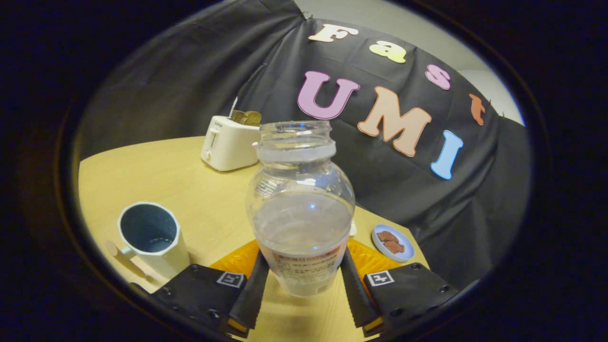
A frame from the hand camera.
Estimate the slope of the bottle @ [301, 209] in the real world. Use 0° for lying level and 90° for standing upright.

58 deg

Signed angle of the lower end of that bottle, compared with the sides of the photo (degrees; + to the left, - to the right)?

-5

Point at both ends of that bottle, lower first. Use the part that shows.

[310, 295] and [295, 121]

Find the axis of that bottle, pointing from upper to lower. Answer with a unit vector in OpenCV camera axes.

[0.06, 1.00, 0.05]

